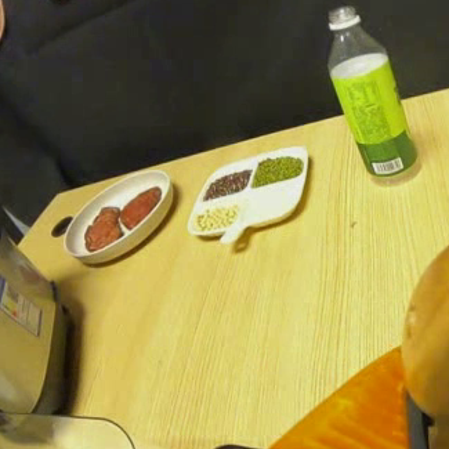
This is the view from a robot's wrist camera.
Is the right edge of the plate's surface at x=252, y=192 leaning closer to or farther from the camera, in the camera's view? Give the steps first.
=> Normal (right, down, forward): x=-0.50, y=-0.69, z=-0.53
Result: closer
